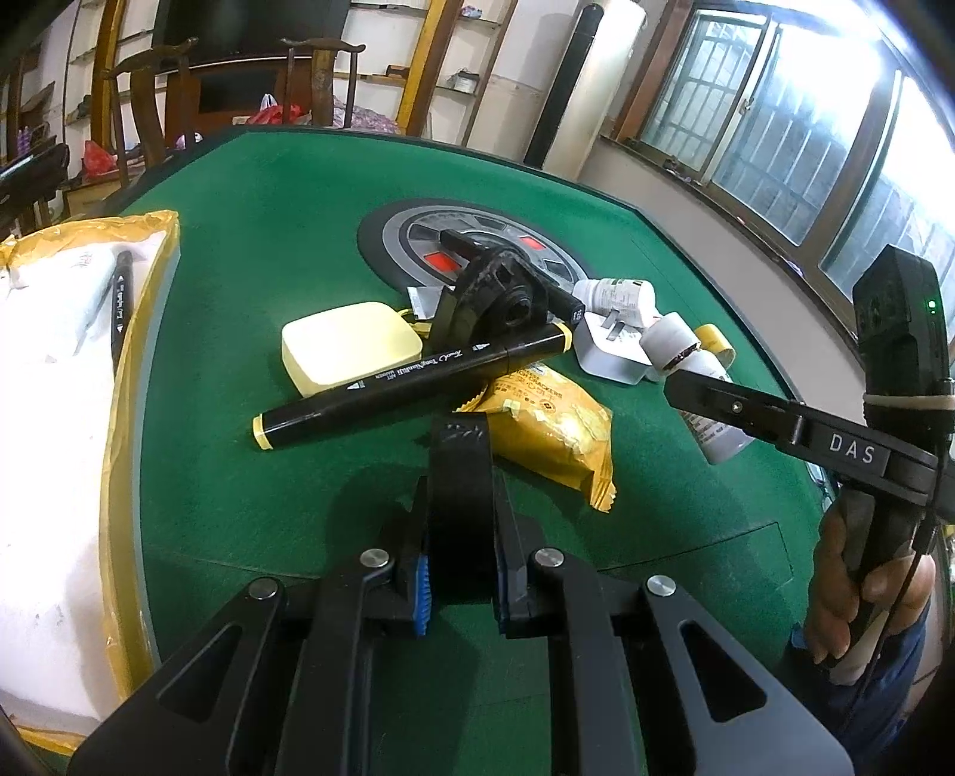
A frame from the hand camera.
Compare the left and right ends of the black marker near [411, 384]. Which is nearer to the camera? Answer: left
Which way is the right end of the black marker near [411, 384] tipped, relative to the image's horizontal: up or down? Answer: up
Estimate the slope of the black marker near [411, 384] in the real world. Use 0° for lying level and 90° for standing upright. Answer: 13°
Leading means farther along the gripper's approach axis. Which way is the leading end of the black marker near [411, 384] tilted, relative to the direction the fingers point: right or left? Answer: right
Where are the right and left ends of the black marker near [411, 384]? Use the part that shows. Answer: [571, 336] and [253, 434]
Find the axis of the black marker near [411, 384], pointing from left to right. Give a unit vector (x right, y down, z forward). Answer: x=0.91, y=-0.29, z=0.30
